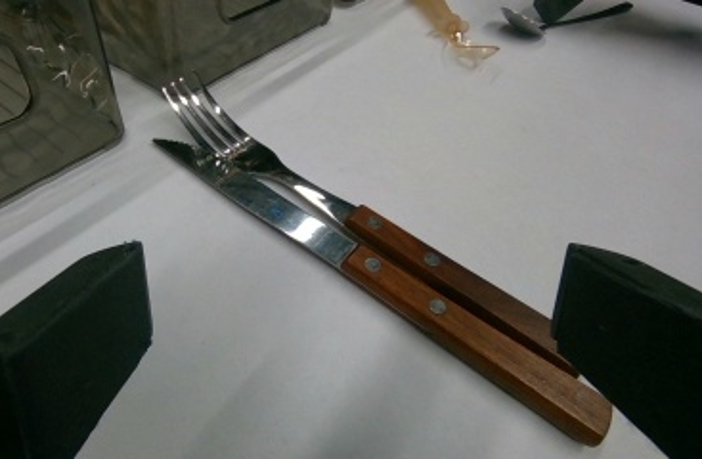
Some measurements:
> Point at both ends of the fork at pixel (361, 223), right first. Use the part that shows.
(586, 362) and (157, 98)
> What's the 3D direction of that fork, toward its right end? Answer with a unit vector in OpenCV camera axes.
x=0.81, y=0.51, z=-0.29
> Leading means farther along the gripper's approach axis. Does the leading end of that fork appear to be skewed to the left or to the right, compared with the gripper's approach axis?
Left.
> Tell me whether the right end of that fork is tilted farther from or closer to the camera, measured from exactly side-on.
Closer.
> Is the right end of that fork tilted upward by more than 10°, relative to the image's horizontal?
No.
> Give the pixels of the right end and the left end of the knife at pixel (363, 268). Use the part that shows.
(609, 428) and (158, 134)
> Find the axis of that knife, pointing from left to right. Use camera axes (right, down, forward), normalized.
x=0.82, y=0.51, z=-0.27
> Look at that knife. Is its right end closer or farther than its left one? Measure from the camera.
Closer.
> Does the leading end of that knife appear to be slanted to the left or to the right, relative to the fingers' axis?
Left.
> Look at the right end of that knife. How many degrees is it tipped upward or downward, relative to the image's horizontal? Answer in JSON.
{"direction": "down", "degrees": 33}
